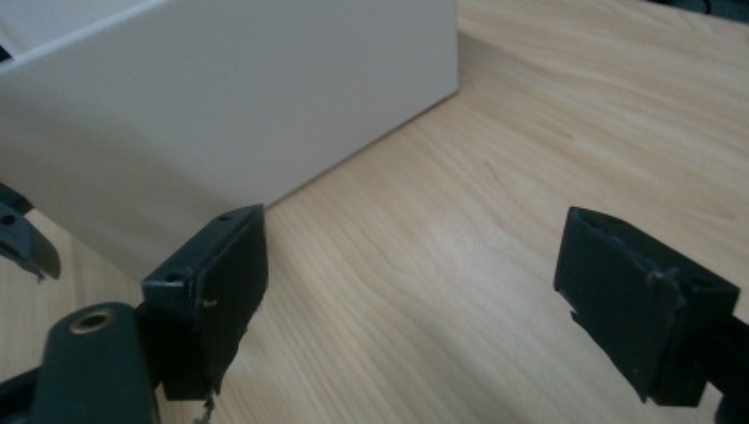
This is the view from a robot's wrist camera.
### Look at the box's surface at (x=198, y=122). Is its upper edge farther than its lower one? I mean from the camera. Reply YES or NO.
NO

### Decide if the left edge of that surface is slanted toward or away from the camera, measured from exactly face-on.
toward

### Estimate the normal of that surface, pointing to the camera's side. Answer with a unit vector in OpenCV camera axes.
(0.57, 0.57, -0.59)

